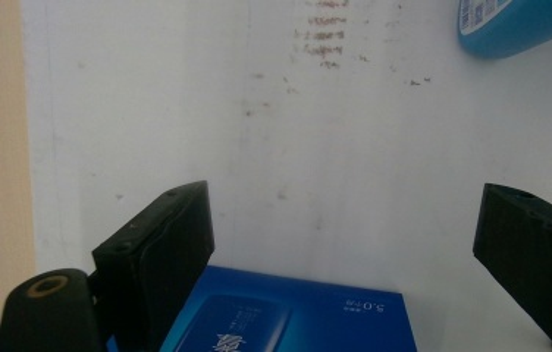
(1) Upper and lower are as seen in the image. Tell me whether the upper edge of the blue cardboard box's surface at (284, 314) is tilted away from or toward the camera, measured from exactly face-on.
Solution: Away from the camera
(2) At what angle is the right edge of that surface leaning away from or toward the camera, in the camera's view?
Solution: Away from the camera by 7°
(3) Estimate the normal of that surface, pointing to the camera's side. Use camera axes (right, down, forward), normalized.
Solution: x=0.08, y=-0.97, z=-0.21
